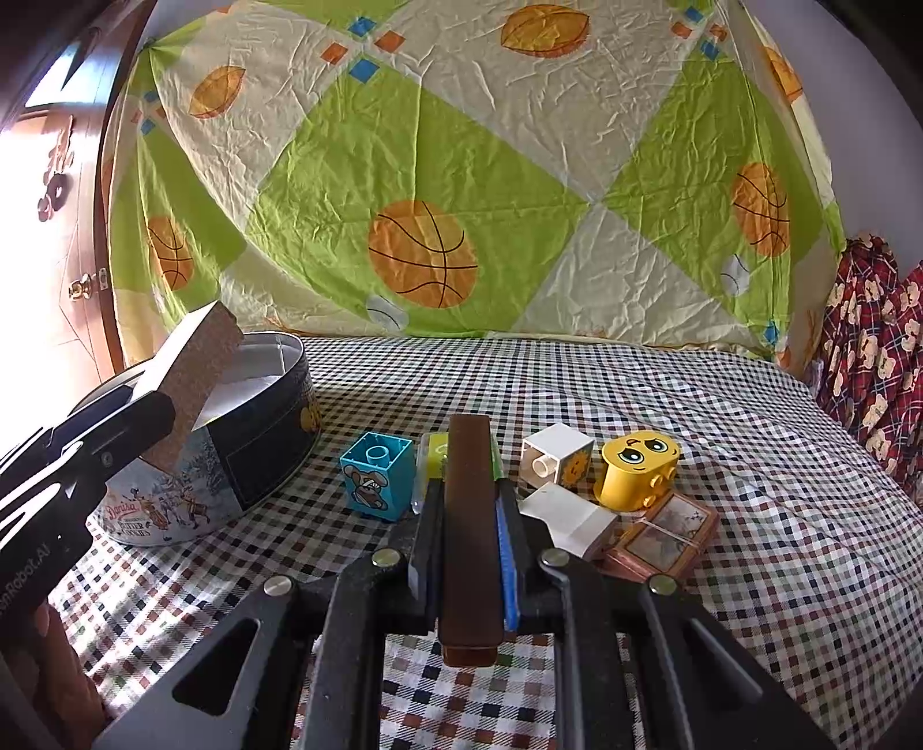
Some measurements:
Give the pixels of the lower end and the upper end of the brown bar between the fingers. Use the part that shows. [472, 666] and [469, 414]
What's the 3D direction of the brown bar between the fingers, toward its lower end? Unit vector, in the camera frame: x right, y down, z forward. [-0.01, 0.51, -0.86]
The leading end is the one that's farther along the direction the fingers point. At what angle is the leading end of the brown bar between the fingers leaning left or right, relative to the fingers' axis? 0 degrees
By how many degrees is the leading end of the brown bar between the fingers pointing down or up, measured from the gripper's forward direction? 19 degrees up
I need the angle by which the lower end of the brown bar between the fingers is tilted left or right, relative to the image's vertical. 1 degree right
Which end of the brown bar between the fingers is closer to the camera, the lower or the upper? lower
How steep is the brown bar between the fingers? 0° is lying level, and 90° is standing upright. 9 degrees
